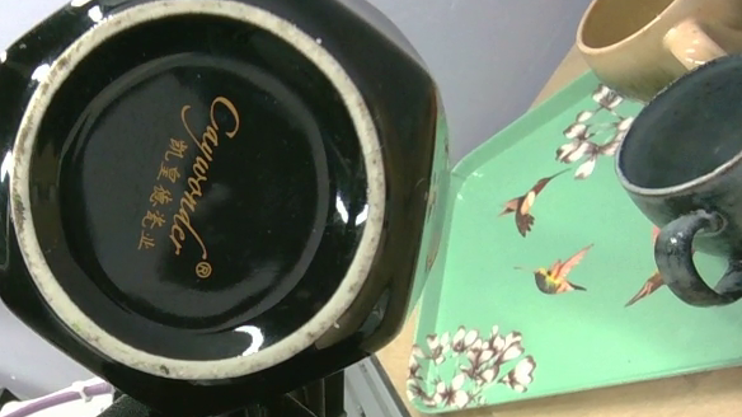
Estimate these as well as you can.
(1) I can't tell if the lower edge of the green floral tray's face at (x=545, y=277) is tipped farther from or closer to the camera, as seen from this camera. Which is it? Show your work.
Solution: Normal (right, down, forward): x=-0.81, y=-0.45, z=-0.37
Result: closer to the camera
